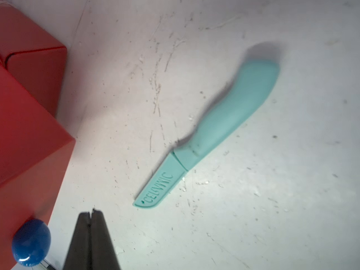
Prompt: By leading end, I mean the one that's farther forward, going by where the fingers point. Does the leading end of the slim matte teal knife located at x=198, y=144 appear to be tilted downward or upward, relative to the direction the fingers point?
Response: down

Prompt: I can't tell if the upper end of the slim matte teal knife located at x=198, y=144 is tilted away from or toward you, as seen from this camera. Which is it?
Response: toward

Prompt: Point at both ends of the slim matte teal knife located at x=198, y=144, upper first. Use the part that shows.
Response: x=277, y=63 and x=136, y=208

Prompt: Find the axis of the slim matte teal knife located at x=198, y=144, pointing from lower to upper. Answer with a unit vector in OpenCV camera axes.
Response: [0.54, -0.66, -0.52]

